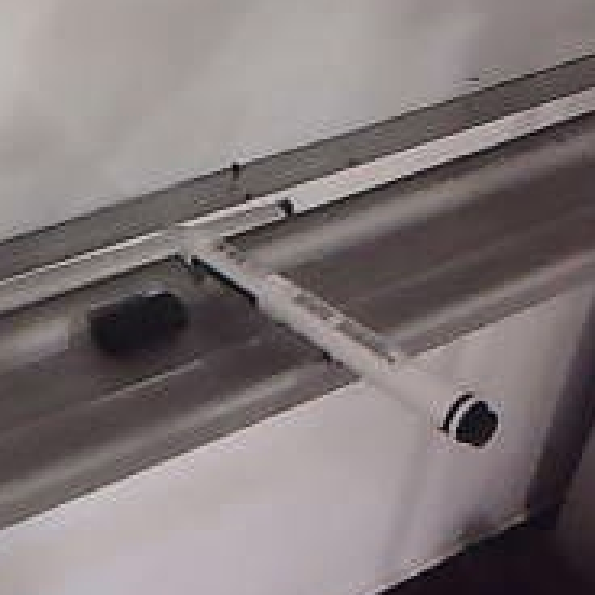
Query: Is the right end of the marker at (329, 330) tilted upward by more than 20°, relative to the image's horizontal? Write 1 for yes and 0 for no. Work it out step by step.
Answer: Ends: right (492, 433); left (180, 237)
Result: 0
